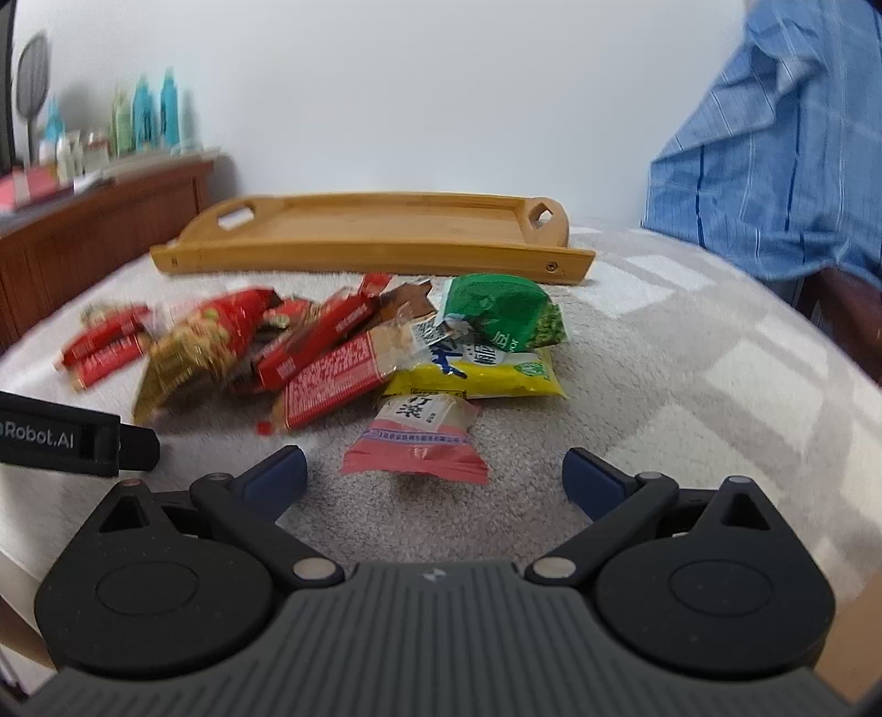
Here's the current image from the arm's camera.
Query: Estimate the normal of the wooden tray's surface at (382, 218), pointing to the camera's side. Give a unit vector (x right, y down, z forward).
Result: [0.02, -0.86, -0.52]
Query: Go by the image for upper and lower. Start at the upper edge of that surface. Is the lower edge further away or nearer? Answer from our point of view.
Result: Nearer.
